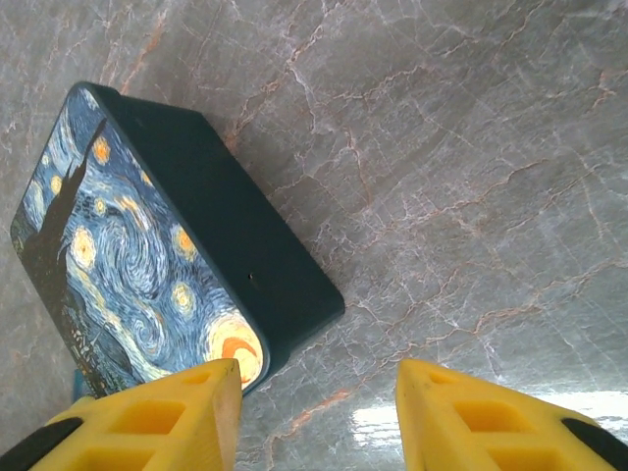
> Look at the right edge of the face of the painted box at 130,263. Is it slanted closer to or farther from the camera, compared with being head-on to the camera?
Closer.
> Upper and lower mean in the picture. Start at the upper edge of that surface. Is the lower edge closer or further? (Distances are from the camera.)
Further.
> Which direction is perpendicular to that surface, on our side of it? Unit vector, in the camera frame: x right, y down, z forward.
[-0.49, 0.12, -0.87]
